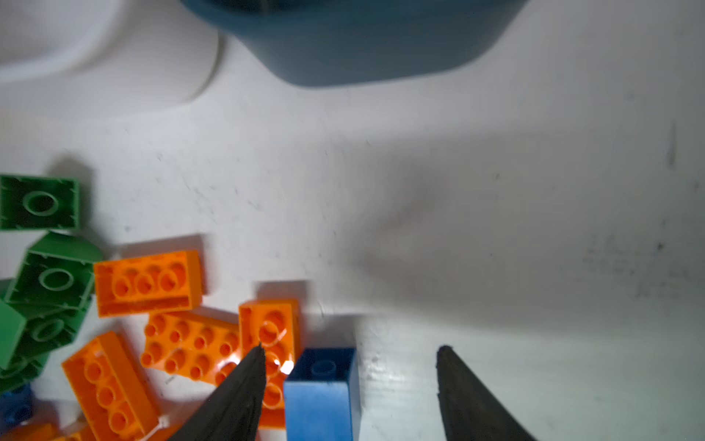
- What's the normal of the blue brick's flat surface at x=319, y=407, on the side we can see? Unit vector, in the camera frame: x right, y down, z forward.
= x=-0.13, y=-0.02, z=-0.99
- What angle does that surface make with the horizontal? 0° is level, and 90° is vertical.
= 1 degree
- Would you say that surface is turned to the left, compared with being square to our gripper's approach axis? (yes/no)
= yes
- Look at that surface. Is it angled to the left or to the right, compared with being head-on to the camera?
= left
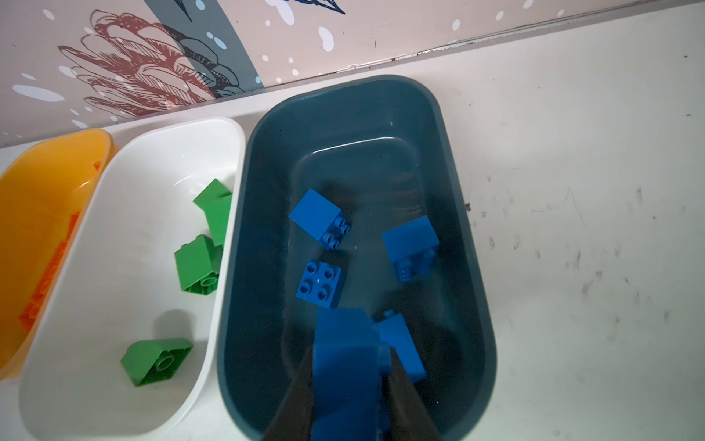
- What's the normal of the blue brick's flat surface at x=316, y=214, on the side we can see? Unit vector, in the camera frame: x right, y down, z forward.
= x=-0.23, y=-0.36, z=-0.90
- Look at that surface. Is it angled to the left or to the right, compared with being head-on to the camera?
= left
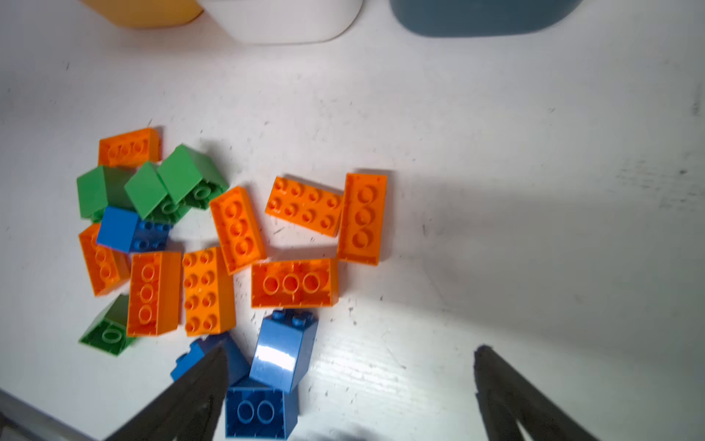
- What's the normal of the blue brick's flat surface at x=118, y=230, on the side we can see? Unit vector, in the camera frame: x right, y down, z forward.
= x=-0.19, y=-0.12, z=-0.97
